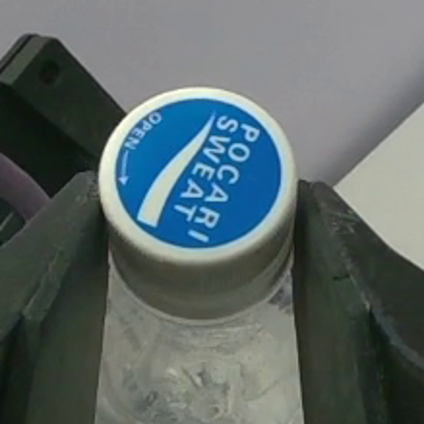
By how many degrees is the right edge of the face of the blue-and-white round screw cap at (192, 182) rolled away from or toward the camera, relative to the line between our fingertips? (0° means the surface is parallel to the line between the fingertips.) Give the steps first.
Normal (right, down, forward): x=0.01, y=-0.32, z=-0.95
Line between the fingertips: x=1.00, y=0.00, z=0.00
Result: 1 degree away
